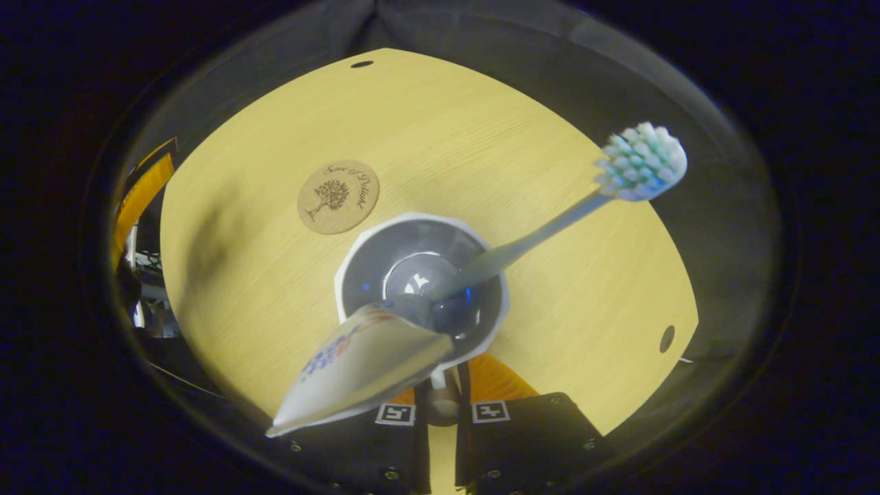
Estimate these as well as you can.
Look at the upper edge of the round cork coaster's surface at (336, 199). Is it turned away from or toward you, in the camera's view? away
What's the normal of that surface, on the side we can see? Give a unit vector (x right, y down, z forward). [-0.02, -0.30, -0.96]
